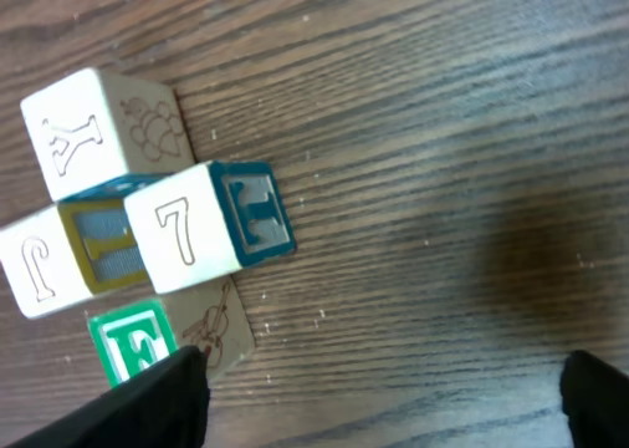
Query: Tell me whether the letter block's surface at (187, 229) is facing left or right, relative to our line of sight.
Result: Left
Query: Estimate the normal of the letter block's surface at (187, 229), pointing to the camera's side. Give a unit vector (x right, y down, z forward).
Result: x=-0.44, y=0.12, z=-0.89
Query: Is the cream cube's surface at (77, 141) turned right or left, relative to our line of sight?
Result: Left
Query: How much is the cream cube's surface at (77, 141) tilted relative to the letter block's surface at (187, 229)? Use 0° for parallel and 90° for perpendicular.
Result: 1 deg
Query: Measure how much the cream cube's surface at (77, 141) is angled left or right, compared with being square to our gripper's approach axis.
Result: 14 deg left
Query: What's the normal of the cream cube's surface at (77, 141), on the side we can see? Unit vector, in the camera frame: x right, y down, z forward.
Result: x=-0.42, y=0.12, z=-0.90
